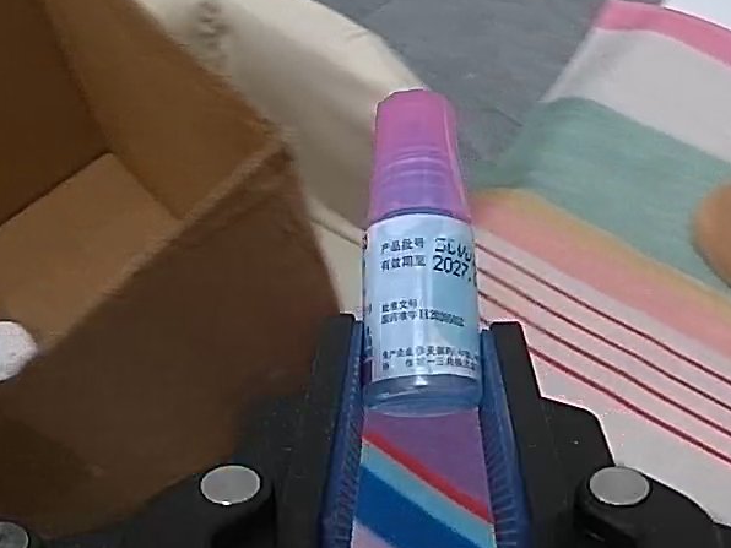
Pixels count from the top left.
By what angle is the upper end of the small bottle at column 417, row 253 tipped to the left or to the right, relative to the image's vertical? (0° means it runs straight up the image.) left by 2 deg
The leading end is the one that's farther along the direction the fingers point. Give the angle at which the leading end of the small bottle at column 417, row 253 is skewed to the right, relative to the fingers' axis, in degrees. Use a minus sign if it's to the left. -2
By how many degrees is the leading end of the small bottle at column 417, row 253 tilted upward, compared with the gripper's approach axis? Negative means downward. 35
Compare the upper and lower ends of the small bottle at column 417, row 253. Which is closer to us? lower
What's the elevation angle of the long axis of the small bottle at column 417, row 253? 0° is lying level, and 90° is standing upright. 1 deg
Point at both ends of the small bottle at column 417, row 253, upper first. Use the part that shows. column 411, row 91 and column 423, row 414
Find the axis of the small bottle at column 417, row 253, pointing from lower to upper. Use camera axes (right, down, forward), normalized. x=0.01, y=-0.86, z=0.51
